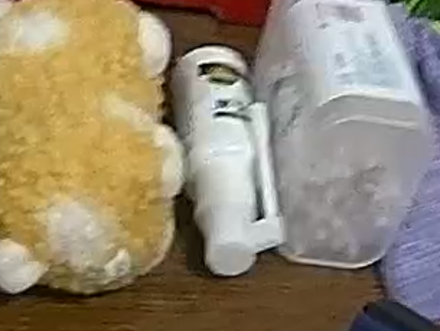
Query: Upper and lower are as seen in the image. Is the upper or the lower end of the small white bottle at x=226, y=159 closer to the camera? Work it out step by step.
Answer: Ends: upper x=205, y=45; lower x=246, y=274
Axis, lower to upper (right, down, forward): [-0.13, -0.72, 0.68]
Result: The lower end
